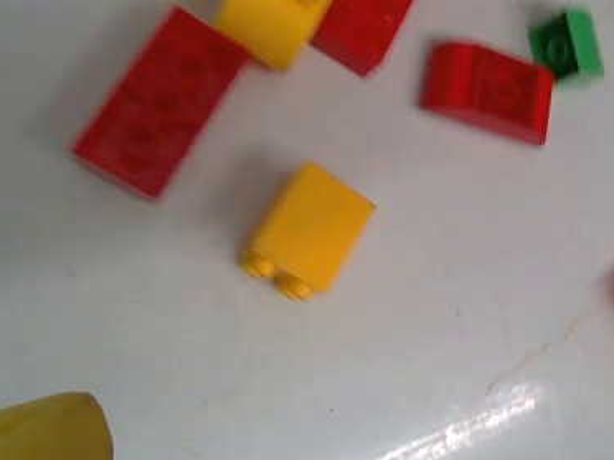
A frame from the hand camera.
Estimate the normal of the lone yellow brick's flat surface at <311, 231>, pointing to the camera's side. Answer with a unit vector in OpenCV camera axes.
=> [0.23, -0.06, -0.97]
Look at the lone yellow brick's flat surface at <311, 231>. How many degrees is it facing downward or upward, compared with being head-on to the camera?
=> upward by 4°
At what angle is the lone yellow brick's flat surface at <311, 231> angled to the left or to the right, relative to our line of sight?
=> to the right by 14°
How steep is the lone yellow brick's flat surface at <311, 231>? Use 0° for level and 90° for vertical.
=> 2°
